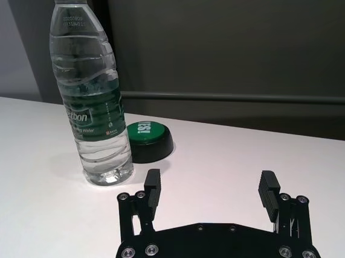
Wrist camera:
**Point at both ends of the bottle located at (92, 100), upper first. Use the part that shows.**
(71, 0) and (110, 185)

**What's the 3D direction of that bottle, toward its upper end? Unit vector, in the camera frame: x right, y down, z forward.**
x=-0.04, y=-0.91, z=-0.41

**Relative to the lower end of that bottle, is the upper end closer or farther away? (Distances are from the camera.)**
closer

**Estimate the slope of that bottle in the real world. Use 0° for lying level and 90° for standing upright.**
87 deg

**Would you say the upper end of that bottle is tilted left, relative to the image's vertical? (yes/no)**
yes

